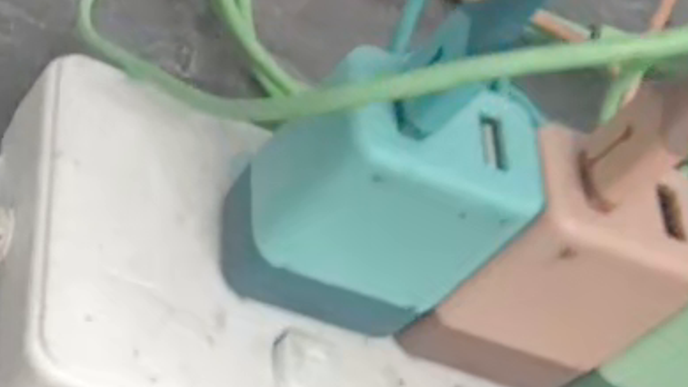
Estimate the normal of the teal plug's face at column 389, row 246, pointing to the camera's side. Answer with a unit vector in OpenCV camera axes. (0.09, 0.77, -0.64)
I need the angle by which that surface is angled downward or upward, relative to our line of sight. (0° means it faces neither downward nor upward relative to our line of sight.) 53 degrees down
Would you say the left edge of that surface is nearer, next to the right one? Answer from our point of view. yes
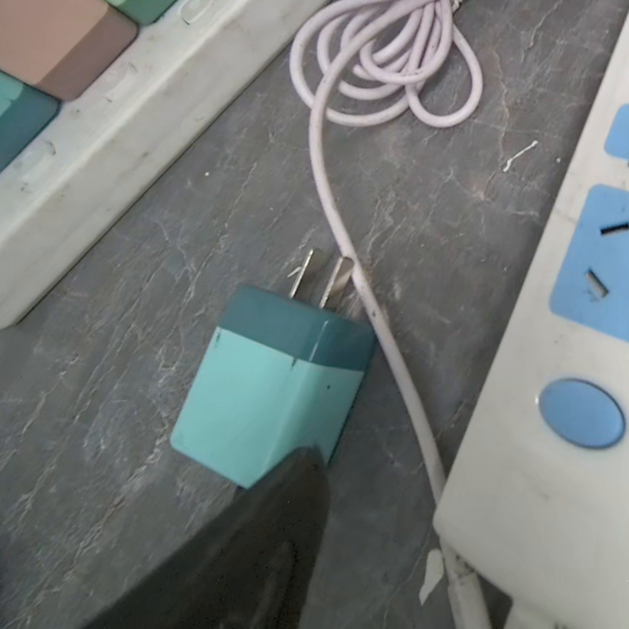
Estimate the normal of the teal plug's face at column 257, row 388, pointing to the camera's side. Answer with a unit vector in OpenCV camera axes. (-0.63, -0.16, -0.76)
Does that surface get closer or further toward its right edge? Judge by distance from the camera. closer
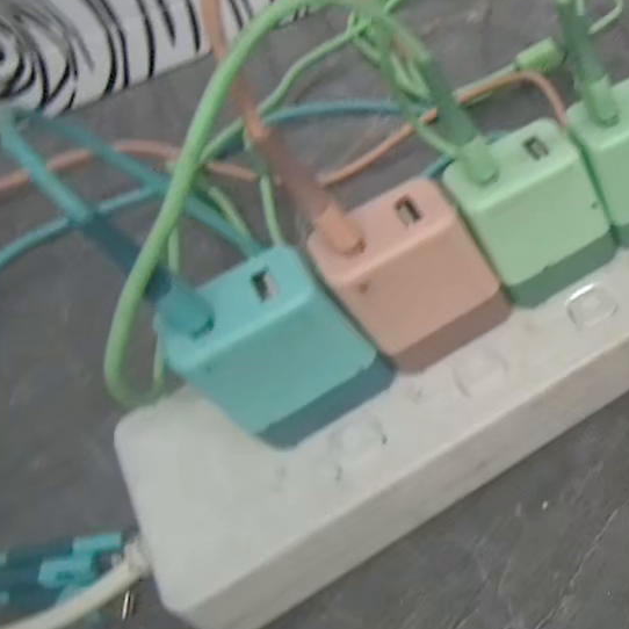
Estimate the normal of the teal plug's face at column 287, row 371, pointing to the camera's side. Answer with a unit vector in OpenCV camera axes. (0.27, 0.59, -0.76)
